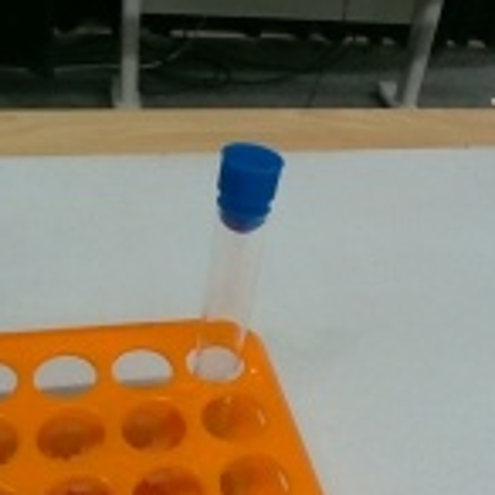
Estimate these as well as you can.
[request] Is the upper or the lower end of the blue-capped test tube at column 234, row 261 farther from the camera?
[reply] The lower end.
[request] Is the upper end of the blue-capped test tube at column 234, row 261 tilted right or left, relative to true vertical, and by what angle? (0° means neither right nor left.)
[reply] 1° right.
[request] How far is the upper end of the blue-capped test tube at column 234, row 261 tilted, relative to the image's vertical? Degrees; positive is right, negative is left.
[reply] 10
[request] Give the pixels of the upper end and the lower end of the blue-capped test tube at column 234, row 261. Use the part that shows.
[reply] column 254, row 144 and column 214, row 380
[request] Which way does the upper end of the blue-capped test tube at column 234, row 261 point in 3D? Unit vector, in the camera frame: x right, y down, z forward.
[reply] x=0.14, y=-0.81, z=-0.57
